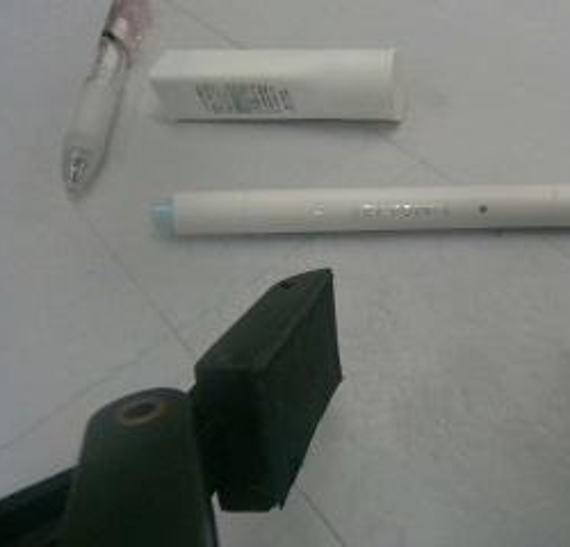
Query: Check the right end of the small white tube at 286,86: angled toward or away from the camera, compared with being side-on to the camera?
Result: toward
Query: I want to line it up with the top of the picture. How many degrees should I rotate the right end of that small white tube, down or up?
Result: turn it 1 deg up
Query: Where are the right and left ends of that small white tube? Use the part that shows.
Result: 404,88 and 151,84
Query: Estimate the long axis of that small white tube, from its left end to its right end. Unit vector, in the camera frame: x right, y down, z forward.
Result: (0.91, 0.05, -0.40)
